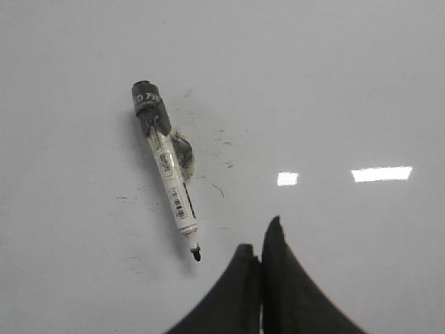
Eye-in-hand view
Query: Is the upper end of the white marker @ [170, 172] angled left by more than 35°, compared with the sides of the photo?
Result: No
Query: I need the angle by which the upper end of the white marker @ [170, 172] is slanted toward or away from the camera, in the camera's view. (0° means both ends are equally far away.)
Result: Away by 5°
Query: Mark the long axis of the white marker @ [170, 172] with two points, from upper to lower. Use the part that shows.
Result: [142, 81] and [197, 260]
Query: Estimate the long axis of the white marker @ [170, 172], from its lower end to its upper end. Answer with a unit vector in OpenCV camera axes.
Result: x=-0.29, y=-0.95, z=0.06
